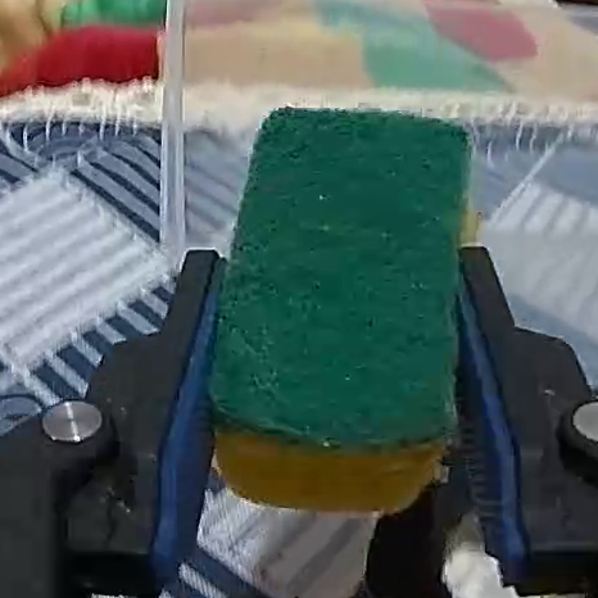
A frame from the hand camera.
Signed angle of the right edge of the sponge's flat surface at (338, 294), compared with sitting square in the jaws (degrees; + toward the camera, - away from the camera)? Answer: -2
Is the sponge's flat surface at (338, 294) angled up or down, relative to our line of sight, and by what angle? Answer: Up by 31 degrees
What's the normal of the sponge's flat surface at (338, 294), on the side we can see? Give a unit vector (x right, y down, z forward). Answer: (0.00, -0.51, -0.86)
